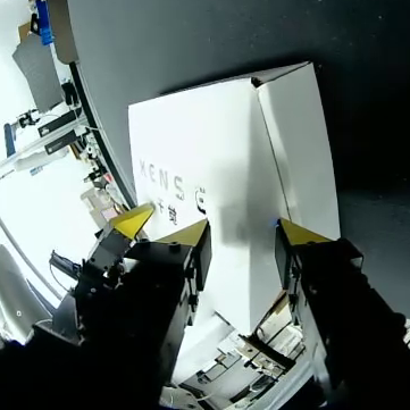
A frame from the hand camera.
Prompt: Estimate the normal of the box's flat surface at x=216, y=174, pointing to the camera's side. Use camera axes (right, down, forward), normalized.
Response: [-0.83, 0.33, -0.45]

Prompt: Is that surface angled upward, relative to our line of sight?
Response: no

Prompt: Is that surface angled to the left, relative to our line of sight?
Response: yes

